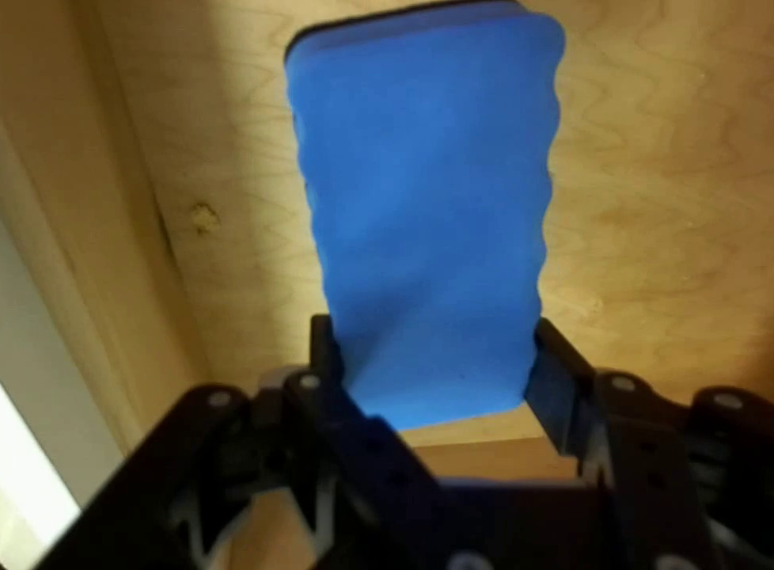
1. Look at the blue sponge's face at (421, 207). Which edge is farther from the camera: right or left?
Right.
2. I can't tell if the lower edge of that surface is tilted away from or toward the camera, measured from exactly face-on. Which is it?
Away.
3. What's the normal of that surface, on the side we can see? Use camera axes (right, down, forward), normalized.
x=0.19, y=0.46, z=-0.87
